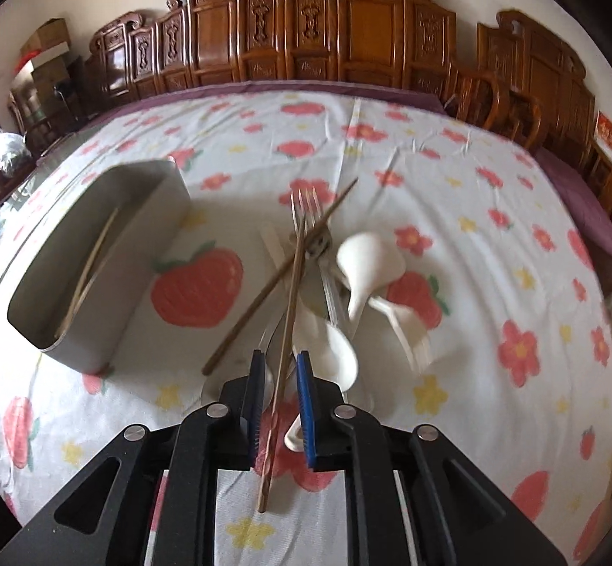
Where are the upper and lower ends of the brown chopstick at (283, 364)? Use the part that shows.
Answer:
(305, 212) and (259, 512)
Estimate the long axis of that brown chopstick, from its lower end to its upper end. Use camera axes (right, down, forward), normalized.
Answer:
x=0.10, y=-0.86, z=0.50
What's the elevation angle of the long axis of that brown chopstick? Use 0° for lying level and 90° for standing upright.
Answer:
4 deg
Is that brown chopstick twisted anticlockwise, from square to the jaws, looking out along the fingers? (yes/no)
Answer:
no
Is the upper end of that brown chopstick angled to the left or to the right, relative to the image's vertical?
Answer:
to the right
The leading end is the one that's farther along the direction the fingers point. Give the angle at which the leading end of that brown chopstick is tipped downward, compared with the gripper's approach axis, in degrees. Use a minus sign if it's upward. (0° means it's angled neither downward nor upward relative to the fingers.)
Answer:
-48
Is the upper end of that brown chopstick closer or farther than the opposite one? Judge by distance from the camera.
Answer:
farther
